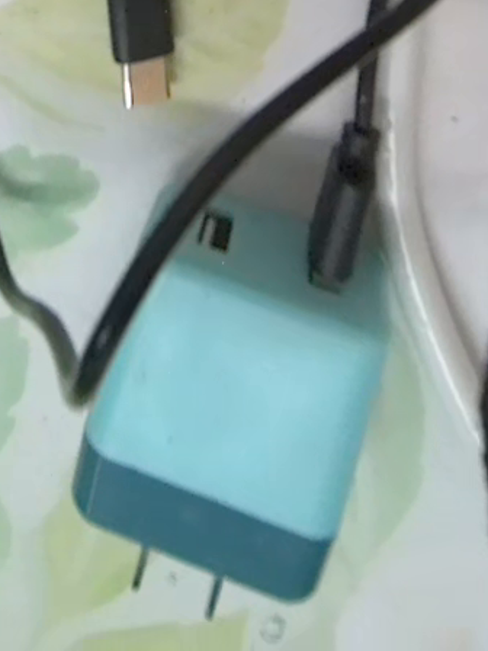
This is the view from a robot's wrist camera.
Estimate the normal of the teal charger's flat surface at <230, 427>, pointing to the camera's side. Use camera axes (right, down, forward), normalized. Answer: x=-0.19, y=0.46, z=-0.87
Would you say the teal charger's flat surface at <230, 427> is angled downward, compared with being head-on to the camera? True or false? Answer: true
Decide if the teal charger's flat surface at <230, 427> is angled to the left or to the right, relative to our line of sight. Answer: left
